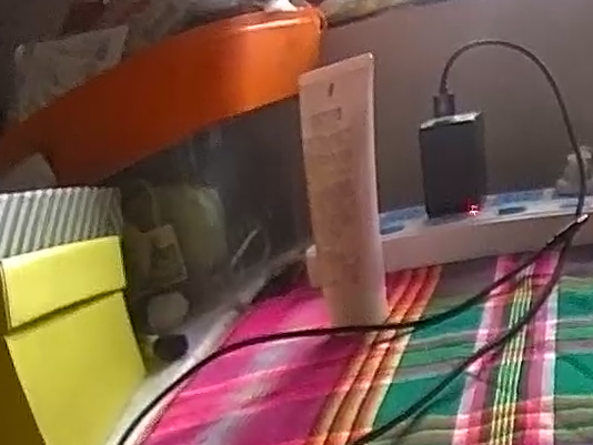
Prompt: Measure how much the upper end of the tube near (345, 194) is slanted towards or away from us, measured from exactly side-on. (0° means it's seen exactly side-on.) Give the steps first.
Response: Ends: upper (345, 57); lower (357, 332)
Axis, lower to upper (right, down, forward): x=-0.18, y=-0.98, z=-0.12
Result: 6° towards us.

